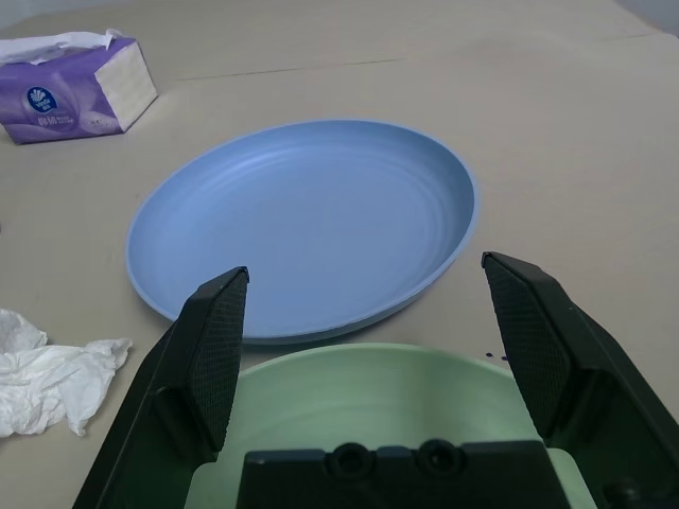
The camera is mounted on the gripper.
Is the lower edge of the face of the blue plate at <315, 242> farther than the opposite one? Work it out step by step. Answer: Normal (right, down, forward): [-0.11, -0.71, -0.70]
Result: No.
